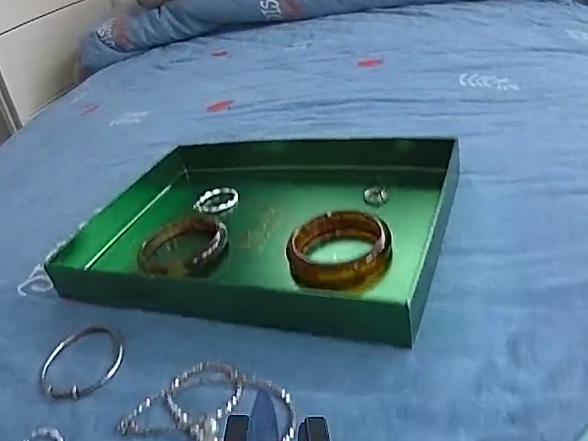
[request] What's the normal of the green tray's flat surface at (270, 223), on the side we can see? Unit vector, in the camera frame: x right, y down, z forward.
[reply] [-0.20, -0.84, -0.51]
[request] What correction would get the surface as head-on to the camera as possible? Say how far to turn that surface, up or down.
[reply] turn it 59 deg down
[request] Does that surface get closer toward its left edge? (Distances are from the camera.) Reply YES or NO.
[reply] NO
